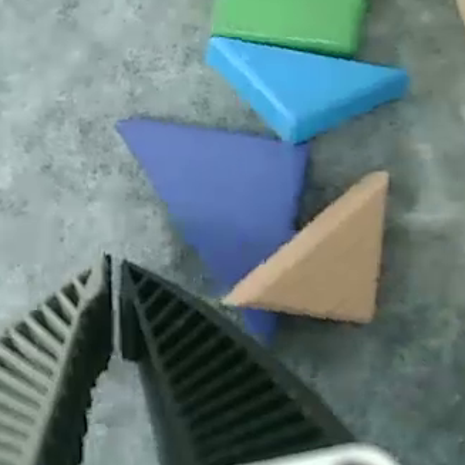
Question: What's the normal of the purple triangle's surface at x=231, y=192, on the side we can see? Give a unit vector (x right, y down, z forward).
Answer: [-0.06, -0.10, -0.99]

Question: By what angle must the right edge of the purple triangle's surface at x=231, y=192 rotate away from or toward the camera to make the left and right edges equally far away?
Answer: turn it 3° away from the camera

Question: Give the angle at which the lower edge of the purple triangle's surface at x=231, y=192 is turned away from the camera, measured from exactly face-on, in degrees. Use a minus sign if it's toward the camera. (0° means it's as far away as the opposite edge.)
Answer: -9

